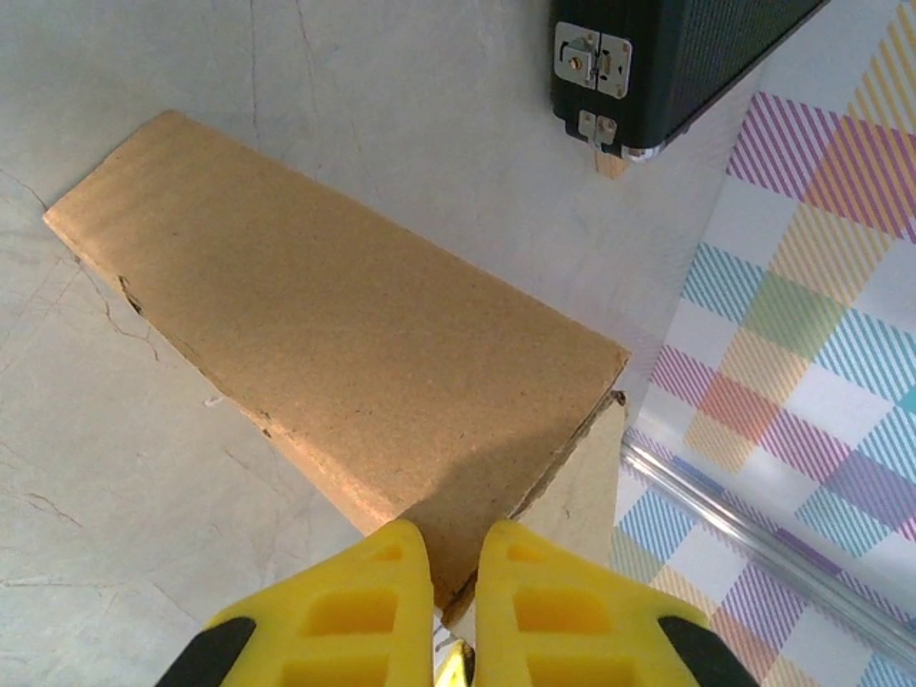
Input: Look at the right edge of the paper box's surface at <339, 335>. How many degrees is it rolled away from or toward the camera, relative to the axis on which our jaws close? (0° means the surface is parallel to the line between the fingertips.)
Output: 11 deg toward the camera.
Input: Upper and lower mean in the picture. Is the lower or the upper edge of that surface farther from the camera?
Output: The upper edge.
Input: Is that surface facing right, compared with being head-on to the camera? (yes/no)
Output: No.
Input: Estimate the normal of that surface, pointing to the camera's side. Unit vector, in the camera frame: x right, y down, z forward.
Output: [-0.19, -0.49, -0.85]
